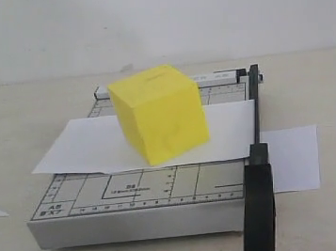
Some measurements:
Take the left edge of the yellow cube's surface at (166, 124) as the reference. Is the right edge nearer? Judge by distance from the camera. nope
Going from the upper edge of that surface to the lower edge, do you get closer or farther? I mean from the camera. farther
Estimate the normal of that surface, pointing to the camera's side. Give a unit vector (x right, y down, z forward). [0.41, 0.38, -0.83]
